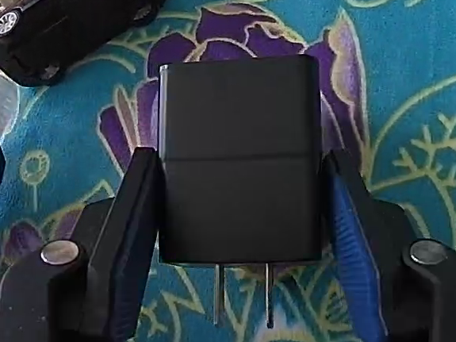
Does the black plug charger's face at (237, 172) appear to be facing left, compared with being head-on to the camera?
yes
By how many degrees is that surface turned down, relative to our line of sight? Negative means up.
-7
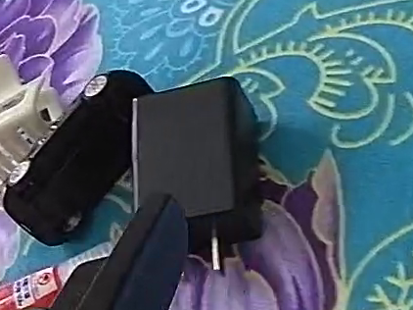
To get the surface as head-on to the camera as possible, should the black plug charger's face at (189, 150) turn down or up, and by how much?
turn it down by 28°
